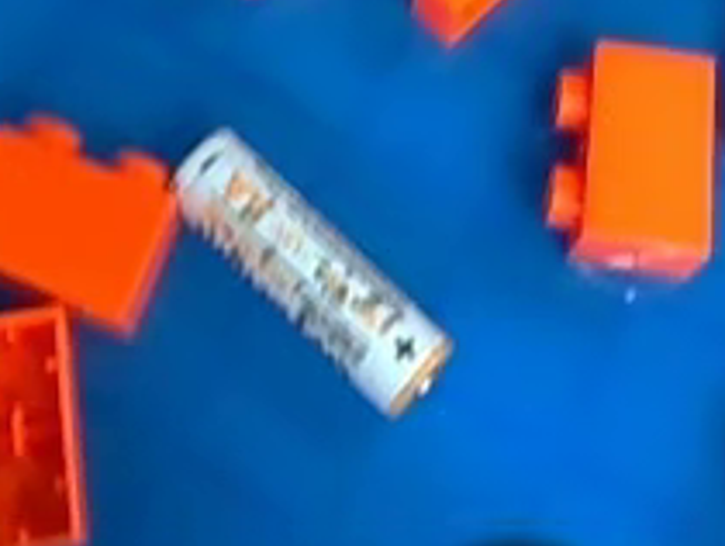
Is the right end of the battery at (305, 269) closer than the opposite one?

yes

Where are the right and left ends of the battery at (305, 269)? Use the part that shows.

(425, 388) and (189, 154)

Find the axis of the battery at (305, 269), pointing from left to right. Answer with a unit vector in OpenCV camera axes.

[0.72, 0.67, -0.16]

